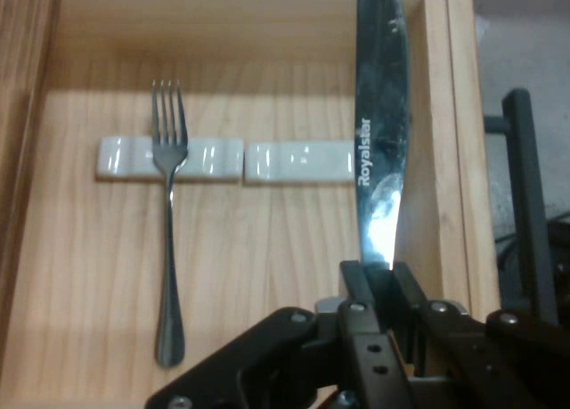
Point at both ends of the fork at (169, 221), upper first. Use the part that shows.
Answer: (169, 81) and (169, 366)
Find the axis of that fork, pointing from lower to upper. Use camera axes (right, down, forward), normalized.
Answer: x=-0.06, y=-0.97, z=0.24
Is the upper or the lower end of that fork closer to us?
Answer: The lower end
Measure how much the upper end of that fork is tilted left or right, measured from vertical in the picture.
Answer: 0°
